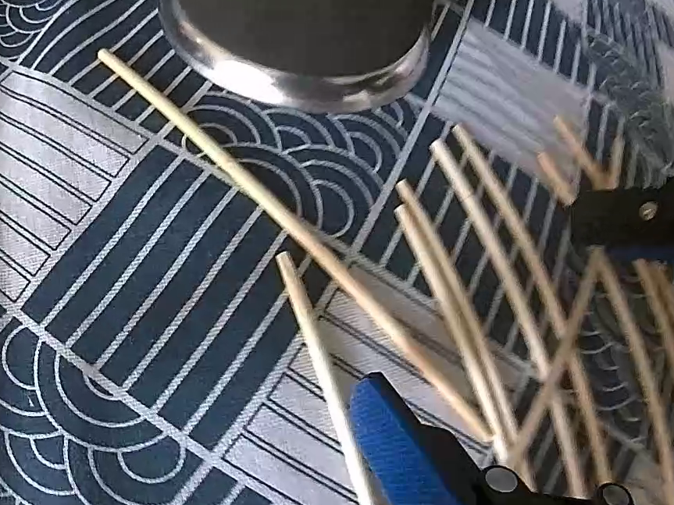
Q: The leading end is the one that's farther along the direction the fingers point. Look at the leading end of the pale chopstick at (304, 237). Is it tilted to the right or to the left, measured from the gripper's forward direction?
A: To the left.
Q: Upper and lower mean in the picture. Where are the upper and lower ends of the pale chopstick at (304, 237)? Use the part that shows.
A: (99, 50) and (488, 440)
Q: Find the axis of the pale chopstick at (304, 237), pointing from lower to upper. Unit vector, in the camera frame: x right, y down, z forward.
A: (-0.71, -0.70, 0.07)
